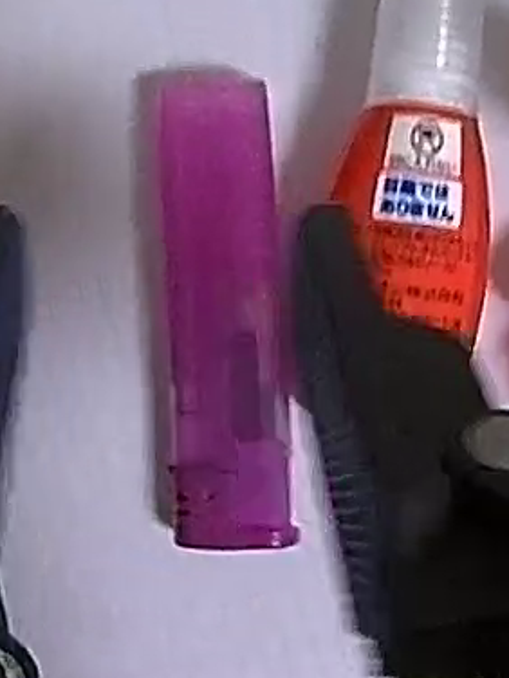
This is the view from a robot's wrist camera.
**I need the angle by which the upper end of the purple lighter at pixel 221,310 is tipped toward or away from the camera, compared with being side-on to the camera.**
Away by 4°

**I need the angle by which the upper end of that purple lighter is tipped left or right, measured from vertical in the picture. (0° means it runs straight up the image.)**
Left by 2°

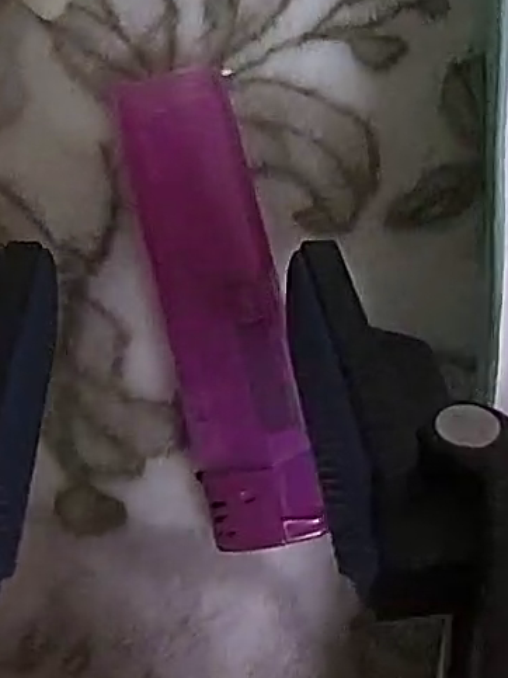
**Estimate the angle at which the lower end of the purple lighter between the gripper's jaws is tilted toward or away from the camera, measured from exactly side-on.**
Toward by 2°

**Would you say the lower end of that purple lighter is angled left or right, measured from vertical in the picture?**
Right

